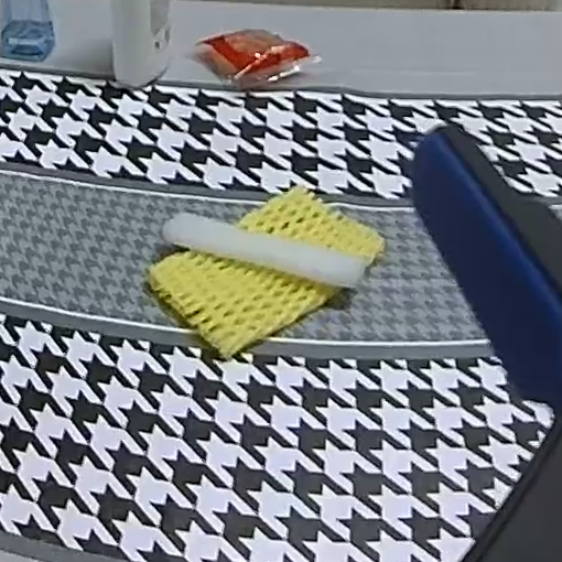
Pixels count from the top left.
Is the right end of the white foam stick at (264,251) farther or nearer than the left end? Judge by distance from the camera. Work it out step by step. Ends: right (364,274); left (164,223)
Axis, left to right (right, down, forward): x=0.94, y=0.27, z=-0.19
Result: nearer
